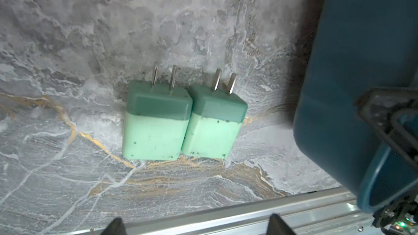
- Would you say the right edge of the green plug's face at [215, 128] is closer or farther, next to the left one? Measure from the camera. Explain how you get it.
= Normal (right, down, forward): x=0.34, y=0.44, z=-0.83
Result: farther
